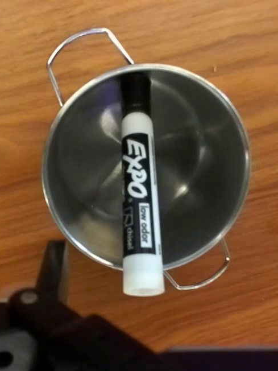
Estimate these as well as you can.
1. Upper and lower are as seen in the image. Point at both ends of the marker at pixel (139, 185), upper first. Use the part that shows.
(133, 72) and (144, 296)
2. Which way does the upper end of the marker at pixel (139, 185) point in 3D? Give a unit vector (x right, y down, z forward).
(-0.05, -0.92, 0.39)
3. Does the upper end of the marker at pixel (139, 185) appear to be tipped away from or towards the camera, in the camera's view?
away
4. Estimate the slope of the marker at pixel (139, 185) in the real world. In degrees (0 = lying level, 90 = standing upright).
38°
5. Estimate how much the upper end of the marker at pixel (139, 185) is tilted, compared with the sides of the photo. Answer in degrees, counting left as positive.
3
